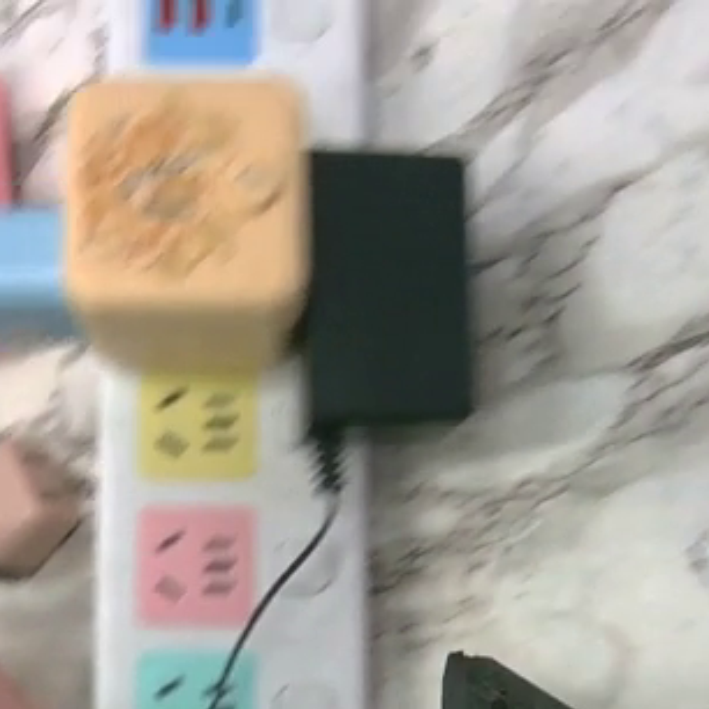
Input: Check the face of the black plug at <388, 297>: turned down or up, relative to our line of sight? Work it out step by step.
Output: Normal (right, down, forward): [0.10, -0.30, -0.95]
Result: up
